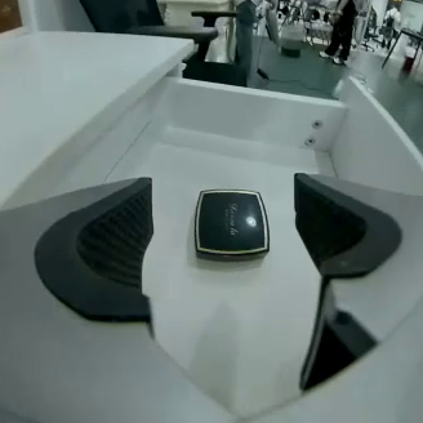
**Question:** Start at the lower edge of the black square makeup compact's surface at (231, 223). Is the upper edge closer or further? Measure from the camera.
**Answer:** Further

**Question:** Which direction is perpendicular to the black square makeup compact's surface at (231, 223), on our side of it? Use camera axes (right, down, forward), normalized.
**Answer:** x=0.02, y=-0.44, z=-0.90

